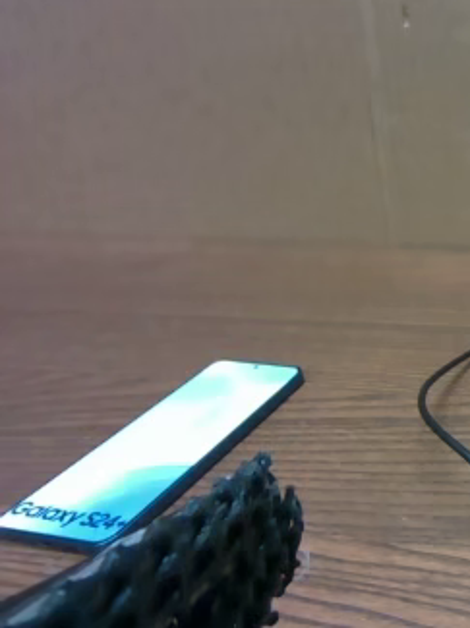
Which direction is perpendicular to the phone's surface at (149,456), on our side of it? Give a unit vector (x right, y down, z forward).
[-0.26, -0.88, -0.41]
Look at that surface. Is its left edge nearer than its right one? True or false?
false
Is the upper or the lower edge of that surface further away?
upper
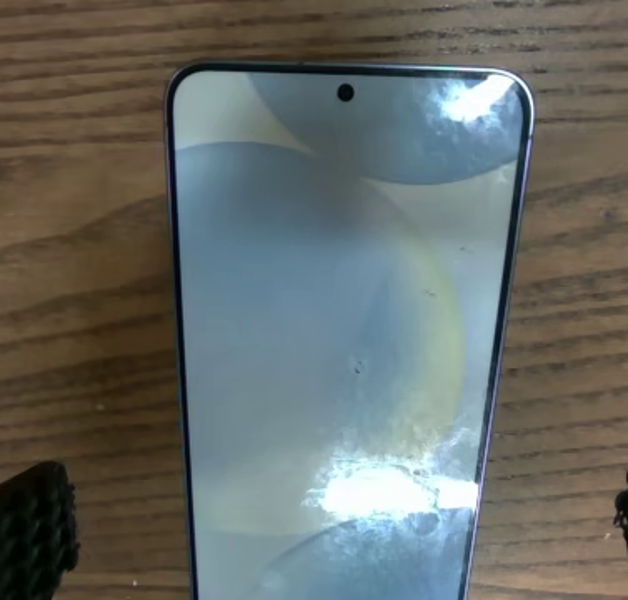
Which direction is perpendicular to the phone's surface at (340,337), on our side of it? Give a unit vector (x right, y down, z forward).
[-0.11, 0.30, -0.95]
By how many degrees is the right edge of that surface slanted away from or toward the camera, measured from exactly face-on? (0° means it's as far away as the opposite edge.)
toward by 4°
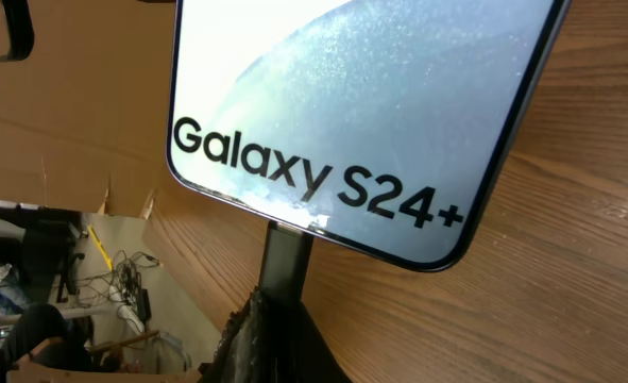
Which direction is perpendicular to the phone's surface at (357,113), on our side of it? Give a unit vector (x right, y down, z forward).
[-0.18, 0.16, -0.97]
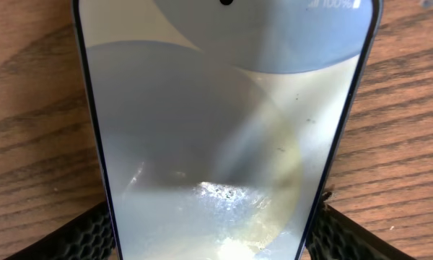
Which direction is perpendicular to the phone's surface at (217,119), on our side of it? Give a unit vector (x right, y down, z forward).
[0.04, 0.45, -0.89]
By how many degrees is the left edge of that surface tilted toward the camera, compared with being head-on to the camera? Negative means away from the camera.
3
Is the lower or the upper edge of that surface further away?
lower
